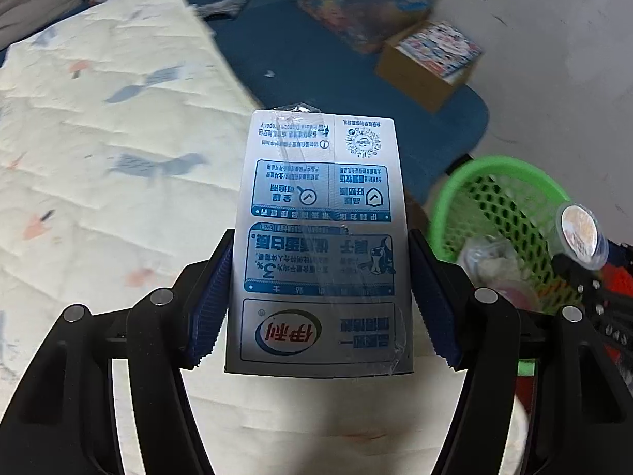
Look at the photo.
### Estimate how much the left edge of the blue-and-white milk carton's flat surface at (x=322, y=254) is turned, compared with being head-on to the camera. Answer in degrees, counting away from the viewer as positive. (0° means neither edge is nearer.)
-6

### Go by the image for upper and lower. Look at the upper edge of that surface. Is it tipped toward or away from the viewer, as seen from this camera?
Away.

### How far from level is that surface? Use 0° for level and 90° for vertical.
6°.

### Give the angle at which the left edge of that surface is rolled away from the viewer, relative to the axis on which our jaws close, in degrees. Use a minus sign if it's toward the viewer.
-5

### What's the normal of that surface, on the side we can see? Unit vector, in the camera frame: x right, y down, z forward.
(0.09, -0.27, -0.96)

